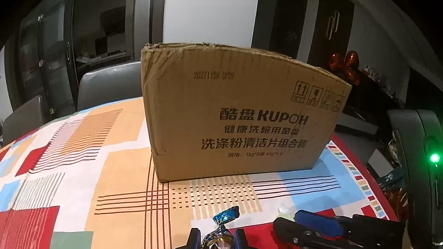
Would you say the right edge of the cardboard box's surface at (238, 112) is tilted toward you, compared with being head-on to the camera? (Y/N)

N

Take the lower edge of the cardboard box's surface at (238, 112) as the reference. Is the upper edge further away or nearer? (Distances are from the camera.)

nearer

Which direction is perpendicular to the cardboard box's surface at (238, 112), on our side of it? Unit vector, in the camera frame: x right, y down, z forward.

(0.23, 0.50, -0.84)

